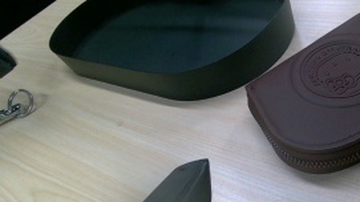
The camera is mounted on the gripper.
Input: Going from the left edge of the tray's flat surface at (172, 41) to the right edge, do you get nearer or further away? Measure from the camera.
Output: Nearer
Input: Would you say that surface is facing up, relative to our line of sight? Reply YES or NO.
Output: YES
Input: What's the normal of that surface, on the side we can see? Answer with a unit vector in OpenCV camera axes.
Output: x=-0.49, y=-0.67, z=-0.56
